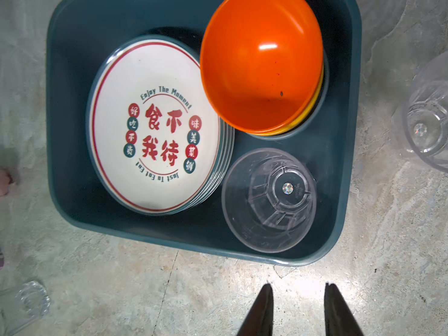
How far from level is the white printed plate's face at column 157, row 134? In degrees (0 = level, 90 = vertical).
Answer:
1°
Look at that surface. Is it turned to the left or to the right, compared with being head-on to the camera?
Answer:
to the left
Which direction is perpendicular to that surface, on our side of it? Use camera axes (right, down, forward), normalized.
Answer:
x=-0.53, y=0.03, z=-0.85
